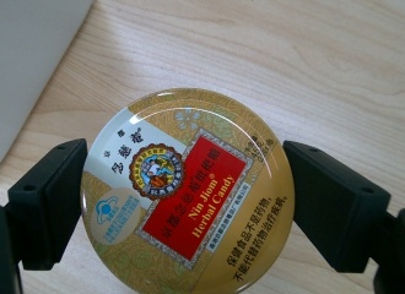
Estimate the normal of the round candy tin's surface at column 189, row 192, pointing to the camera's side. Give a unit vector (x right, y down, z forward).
(0.13, -0.08, -0.99)
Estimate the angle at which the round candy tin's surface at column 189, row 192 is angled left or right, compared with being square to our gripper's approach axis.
Left by 2°.
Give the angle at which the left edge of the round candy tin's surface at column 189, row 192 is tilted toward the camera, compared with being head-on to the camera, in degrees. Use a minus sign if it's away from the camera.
5
